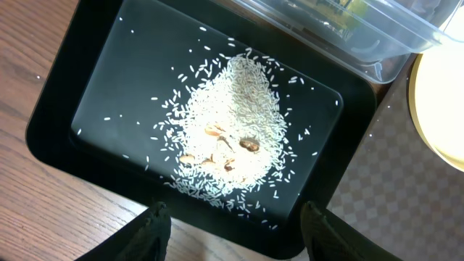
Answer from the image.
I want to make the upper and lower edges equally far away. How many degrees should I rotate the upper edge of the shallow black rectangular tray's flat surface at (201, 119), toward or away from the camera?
Turn it away from the camera by 3 deg.
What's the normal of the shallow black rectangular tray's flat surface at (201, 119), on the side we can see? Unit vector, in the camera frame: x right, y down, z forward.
x=0.05, y=0.09, z=-0.99
